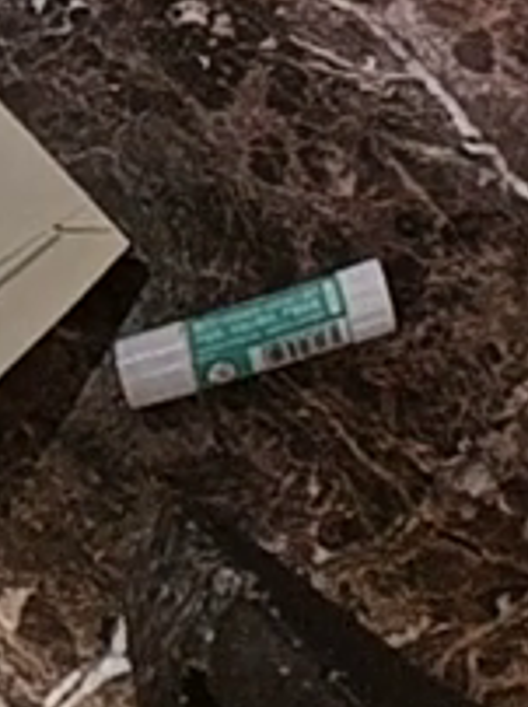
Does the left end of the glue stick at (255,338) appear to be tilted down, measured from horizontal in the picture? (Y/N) Y
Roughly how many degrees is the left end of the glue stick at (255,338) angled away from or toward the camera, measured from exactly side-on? 2 degrees away
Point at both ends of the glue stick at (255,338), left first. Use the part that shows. (118,376) and (390,295)
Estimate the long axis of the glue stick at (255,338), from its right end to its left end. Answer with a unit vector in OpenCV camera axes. (-0.97, 0.25, 0.03)
